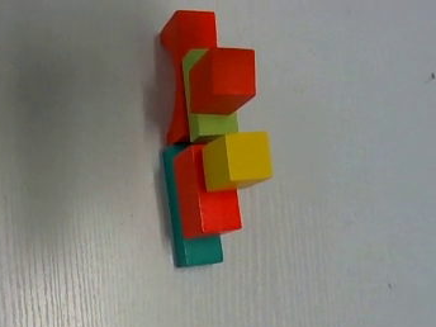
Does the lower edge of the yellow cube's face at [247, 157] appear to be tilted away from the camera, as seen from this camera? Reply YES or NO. NO
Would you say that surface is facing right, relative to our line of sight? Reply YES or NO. YES
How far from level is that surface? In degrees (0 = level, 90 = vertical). 2 degrees.
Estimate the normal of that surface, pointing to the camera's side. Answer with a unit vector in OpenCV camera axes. x=0.46, y=-0.28, z=-0.84
